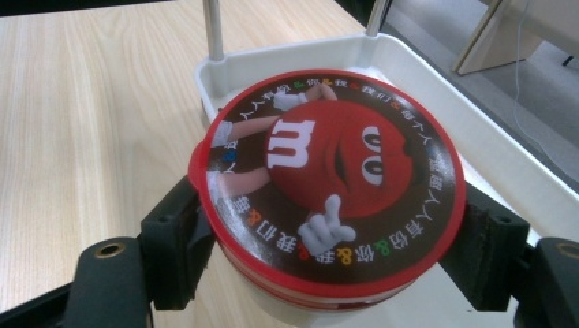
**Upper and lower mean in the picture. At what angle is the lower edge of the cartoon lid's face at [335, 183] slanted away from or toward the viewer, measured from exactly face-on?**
toward the viewer by 28 degrees

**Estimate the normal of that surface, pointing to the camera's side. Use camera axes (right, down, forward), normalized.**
x=0.04, y=-0.52, z=-0.85

